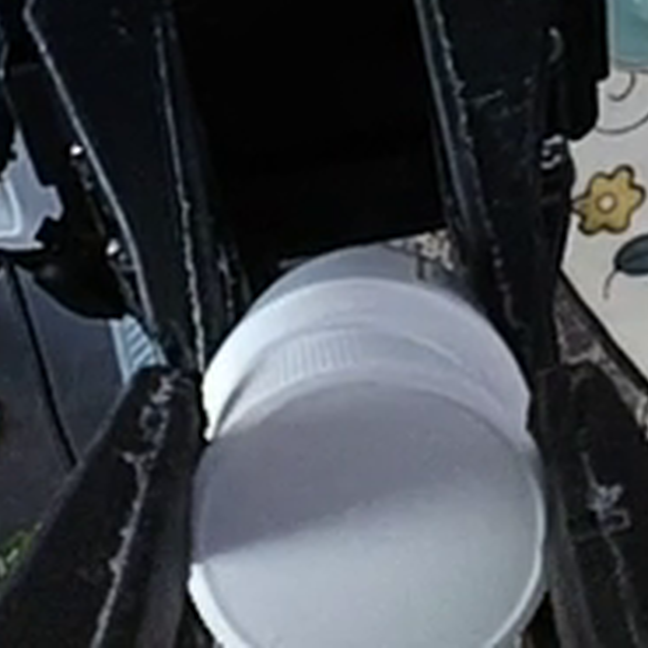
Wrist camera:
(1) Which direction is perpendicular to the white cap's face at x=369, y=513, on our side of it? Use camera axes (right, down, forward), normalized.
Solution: (-0.02, 0.20, -0.98)
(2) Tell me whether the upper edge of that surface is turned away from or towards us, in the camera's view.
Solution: Towards
